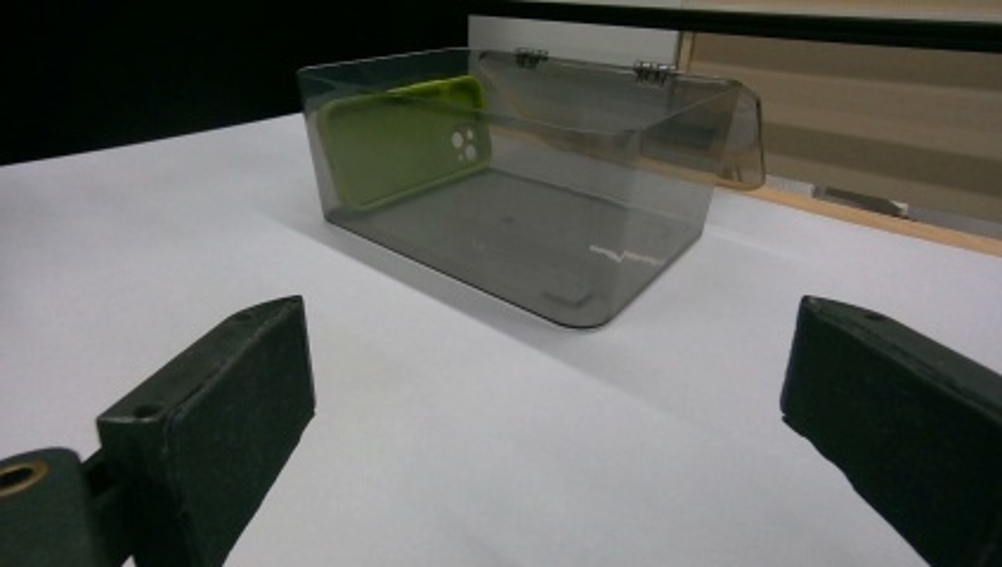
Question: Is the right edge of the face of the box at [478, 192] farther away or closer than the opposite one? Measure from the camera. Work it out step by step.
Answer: Normal (right, down, forward): (-0.62, 0.42, -0.67)
Result: closer

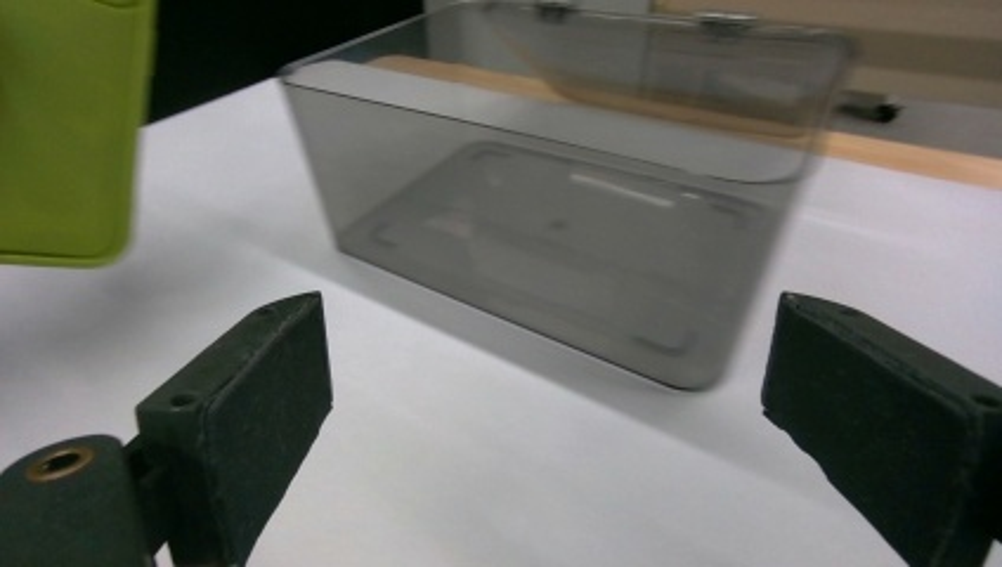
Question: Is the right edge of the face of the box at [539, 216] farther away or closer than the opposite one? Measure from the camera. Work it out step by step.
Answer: Normal (right, down, forward): (-0.53, 0.58, -0.62)
Result: closer

